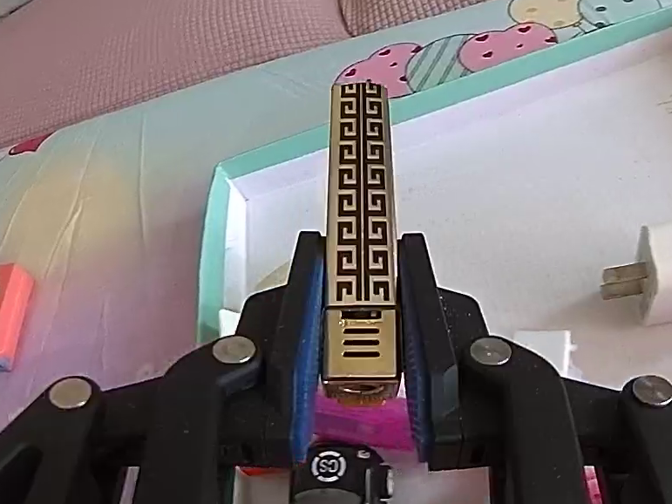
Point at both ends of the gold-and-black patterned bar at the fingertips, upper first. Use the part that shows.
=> (359, 75) and (364, 405)
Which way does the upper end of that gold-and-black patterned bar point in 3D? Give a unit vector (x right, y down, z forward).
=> (0.01, -0.89, 0.45)
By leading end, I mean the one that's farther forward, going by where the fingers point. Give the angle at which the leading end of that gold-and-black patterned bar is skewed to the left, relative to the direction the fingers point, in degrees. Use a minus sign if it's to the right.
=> 0
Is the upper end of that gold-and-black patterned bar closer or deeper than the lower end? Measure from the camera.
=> deeper
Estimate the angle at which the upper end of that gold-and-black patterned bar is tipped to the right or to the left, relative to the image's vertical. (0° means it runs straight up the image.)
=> left by 1°
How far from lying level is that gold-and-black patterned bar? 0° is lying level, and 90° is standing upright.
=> 7°
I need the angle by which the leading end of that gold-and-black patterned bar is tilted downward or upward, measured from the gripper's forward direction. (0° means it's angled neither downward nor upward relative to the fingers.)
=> up by 33°
